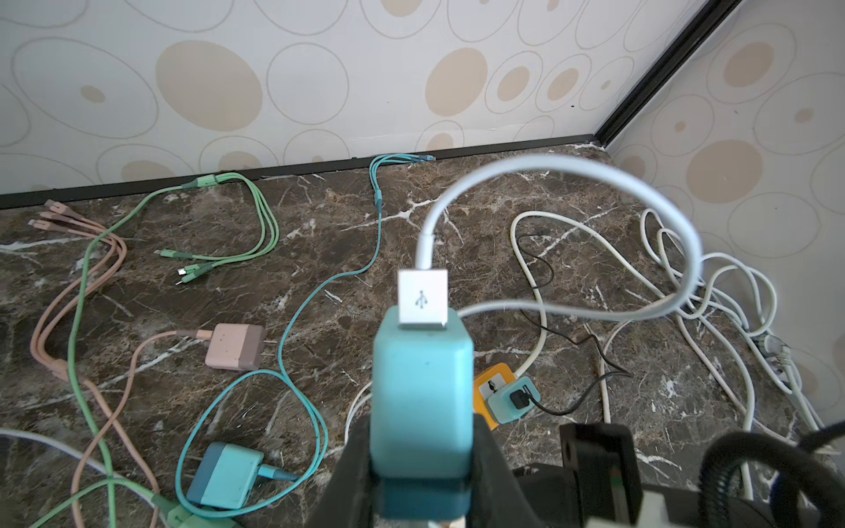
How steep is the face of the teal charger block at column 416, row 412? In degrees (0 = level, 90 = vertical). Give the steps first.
Normal (right, down, forward): [0.03, 0.03, -1.00]
Up: [0.23, -0.46, -0.86]
Result: 32 degrees
